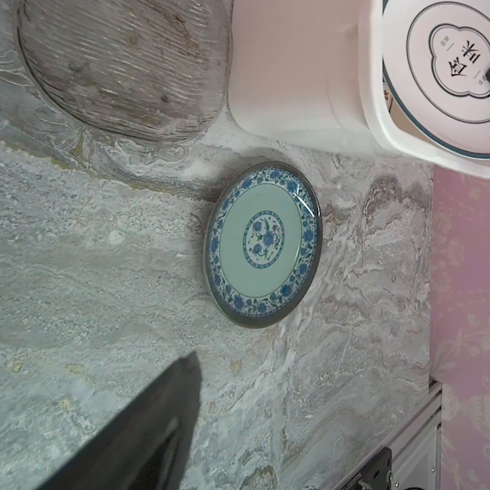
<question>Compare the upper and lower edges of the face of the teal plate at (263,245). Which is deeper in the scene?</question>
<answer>lower</answer>
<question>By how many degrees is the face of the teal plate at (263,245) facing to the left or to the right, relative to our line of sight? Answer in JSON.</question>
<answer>{"direction": "right", "degrees": 41}</answer>
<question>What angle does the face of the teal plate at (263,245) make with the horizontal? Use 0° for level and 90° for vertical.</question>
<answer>1 degree</answer>
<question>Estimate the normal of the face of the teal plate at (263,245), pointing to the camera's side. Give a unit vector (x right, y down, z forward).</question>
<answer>x=0.62, y=0.11, z=-0.78</answer>
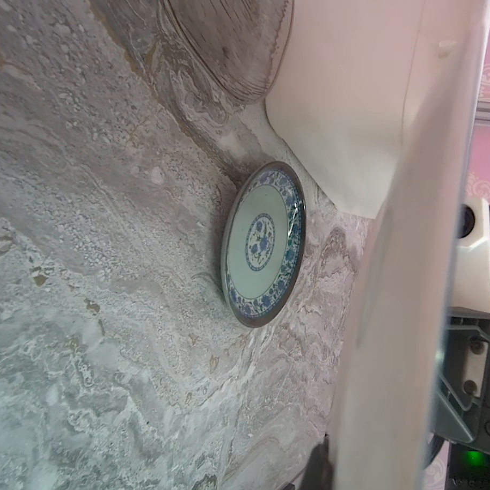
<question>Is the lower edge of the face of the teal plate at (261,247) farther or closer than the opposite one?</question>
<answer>farther</answer>
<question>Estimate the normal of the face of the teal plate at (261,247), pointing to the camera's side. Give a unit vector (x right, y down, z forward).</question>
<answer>x=0.83, y=0.17, z=-0.54</answer>
